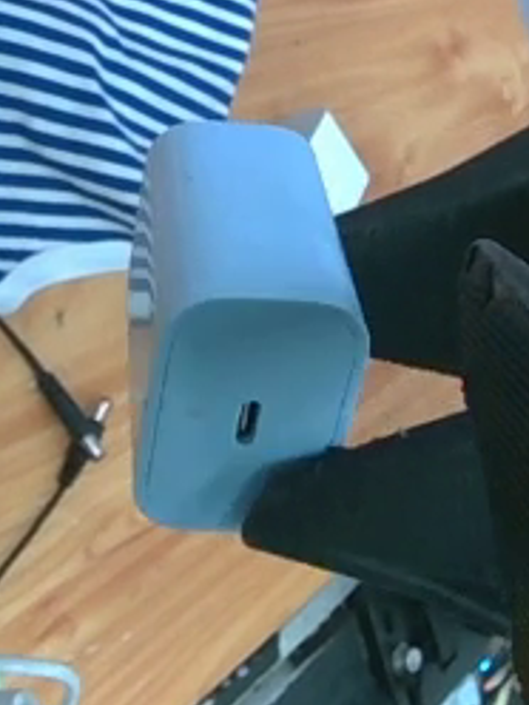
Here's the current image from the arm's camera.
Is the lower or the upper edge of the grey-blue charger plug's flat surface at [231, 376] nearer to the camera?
the upper edge
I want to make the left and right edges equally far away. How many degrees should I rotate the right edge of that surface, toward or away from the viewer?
turn it 10 degrees toward the viewer
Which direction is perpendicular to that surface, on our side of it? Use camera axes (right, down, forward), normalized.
(0.15, 0.65, -0.75)
